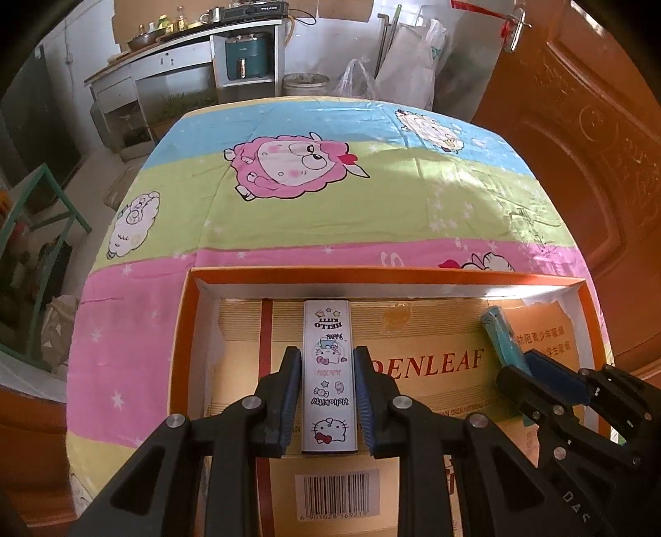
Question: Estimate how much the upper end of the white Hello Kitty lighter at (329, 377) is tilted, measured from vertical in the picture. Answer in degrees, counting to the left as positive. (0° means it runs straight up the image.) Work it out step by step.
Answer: Ends: upper (327, 300); lower (332, 452)
Result: 2

